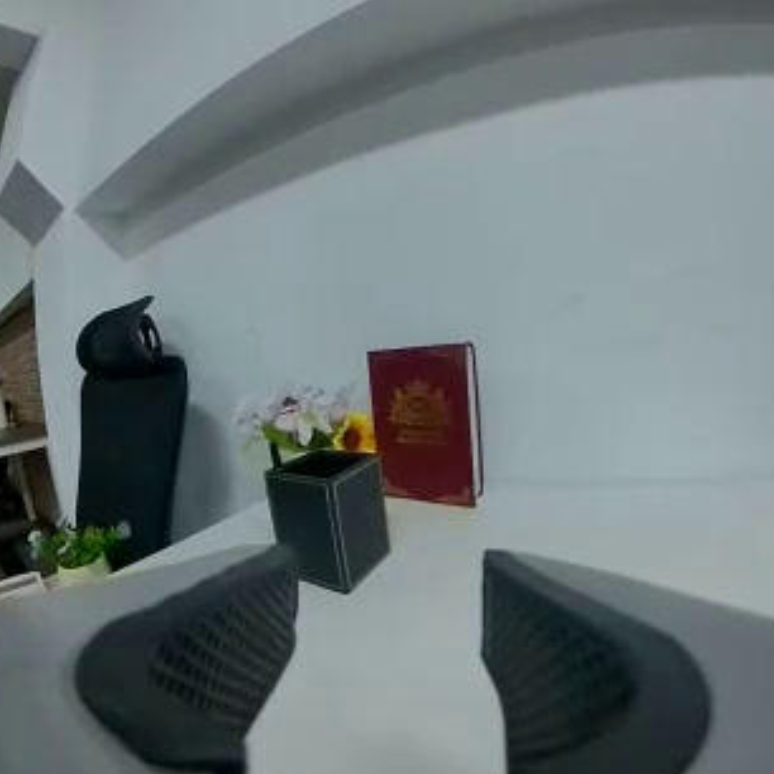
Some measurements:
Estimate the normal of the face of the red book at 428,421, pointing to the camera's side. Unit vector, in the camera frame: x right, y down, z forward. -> [-0.54, 0.13, -0.83]
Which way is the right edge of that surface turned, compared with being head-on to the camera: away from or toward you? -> Toward.
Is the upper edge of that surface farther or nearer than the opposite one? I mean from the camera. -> Nearer.
